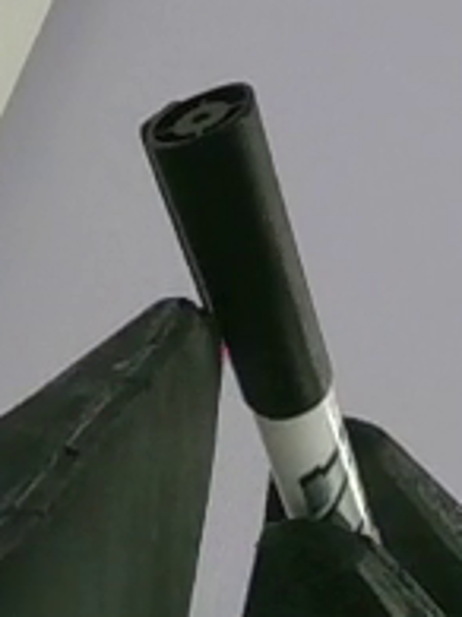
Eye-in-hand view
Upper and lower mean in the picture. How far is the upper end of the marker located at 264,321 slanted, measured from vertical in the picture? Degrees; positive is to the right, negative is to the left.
-18
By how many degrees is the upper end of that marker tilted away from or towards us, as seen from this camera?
Towards by 42 deg.
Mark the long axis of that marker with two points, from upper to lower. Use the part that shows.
190,97 and 341,549
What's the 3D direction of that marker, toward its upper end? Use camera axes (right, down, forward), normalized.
[-0.26, -0.73, -0.63]
